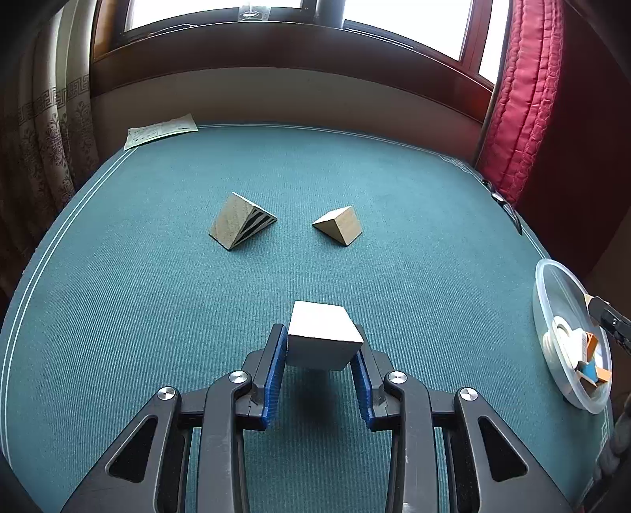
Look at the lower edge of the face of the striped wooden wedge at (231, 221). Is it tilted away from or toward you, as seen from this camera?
toward
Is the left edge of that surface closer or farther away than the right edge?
farther away
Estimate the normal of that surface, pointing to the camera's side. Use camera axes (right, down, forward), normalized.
(-0.30, -0.12, -0.95)
